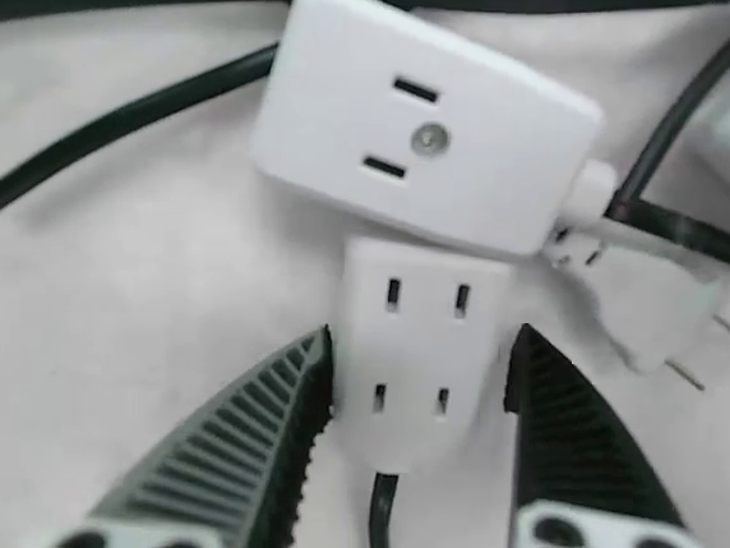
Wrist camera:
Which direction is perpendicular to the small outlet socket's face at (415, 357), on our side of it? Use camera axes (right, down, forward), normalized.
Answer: [-0.01, 0.42, -0.91]
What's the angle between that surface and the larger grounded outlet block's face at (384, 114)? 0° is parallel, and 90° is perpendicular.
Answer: 3 deg.
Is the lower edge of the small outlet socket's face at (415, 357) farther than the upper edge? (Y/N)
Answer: Y
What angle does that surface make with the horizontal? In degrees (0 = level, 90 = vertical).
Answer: 1 deg.
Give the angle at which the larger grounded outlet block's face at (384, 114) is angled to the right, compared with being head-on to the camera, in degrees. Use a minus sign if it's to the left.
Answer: 4
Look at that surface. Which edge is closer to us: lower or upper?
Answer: The upper edge.
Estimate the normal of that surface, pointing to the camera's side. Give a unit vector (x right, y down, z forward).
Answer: [0.04, 0.43, -0.90]
